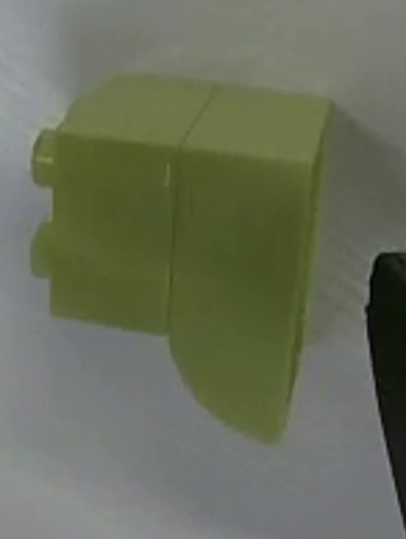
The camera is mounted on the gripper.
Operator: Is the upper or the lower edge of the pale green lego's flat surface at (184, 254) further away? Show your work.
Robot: Normal (right, down, forward): [-0.21, 0.40, -0.89]
Result: the lower edge
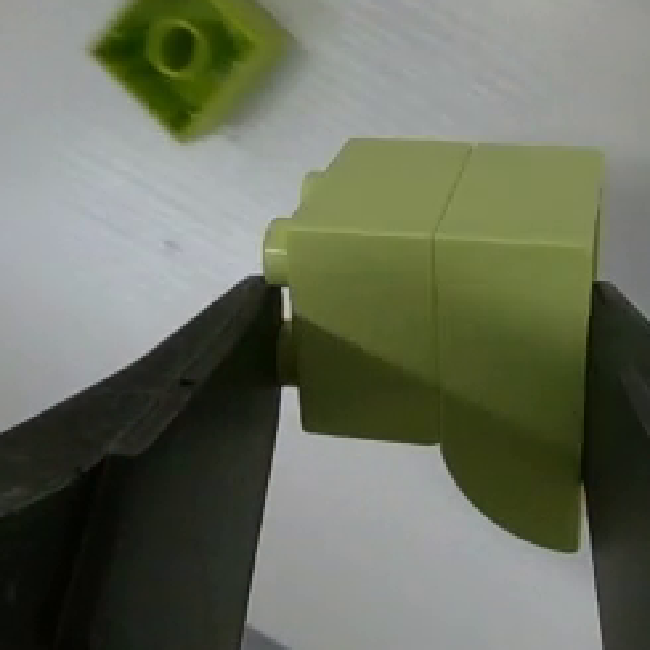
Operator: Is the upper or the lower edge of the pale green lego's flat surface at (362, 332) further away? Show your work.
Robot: Normal (right, down, forward): [-0.23, 0.52, -0.82]
Result: the lower edge
